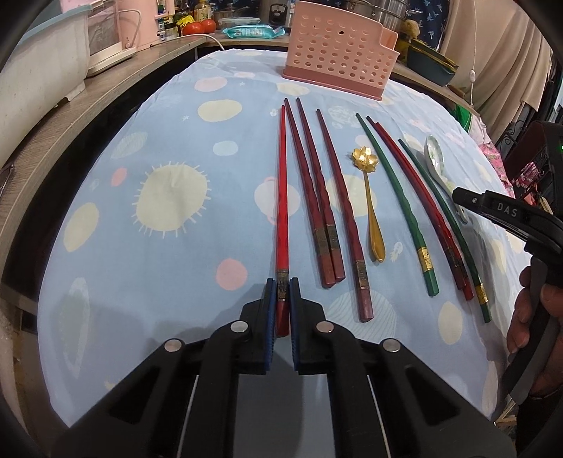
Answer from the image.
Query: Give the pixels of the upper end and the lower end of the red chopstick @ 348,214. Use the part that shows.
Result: 317,109 and 367,321
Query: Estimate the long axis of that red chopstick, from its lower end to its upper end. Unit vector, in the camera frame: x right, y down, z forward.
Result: [-0.03, -0.86, 0.51]
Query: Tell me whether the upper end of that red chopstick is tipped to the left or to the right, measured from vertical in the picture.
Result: to the left
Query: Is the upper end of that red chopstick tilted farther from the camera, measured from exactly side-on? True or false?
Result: true
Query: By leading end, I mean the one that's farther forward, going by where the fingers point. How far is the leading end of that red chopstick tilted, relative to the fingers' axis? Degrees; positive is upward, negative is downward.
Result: 44
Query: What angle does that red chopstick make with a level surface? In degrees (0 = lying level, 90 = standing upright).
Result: 0°
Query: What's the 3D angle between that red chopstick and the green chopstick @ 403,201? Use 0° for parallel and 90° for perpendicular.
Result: 1°
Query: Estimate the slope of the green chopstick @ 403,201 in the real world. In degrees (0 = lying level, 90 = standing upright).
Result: 1°
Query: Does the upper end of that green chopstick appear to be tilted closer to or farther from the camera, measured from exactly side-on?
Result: farther from the camera
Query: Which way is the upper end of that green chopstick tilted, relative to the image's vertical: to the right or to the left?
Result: to the left
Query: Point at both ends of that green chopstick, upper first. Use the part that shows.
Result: 356,113 and 434,295
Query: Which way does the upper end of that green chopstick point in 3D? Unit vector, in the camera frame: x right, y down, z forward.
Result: [-0.06, -0.85, 0.52]
